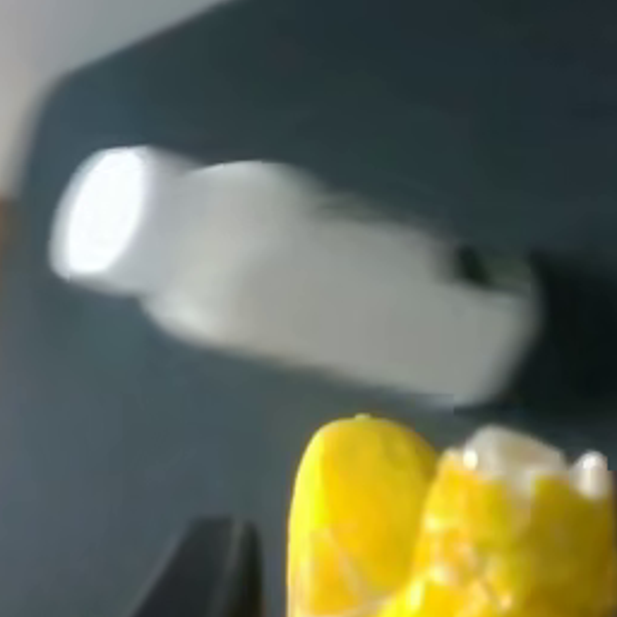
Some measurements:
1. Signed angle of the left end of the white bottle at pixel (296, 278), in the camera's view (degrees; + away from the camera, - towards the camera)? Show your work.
Ends: left (61, 202); right (528, 352)
Axis, right to left (right, down, forward): x=-0.79, y=-0.24, z=-0.57
Result: -35
